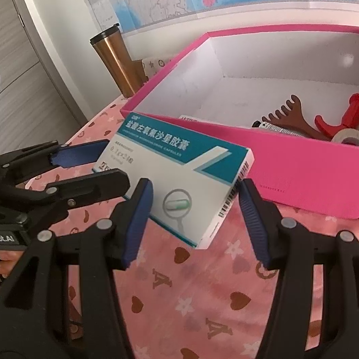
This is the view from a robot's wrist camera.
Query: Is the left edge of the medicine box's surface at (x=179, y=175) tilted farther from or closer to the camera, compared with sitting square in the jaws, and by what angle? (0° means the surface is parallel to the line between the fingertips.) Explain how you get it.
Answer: Normal (right, down, forward): [-0.45, -0.34, -0.83]
Line between the fingertips: [1.00, 0.01, -0.07]
Result: 23° farther from the camera
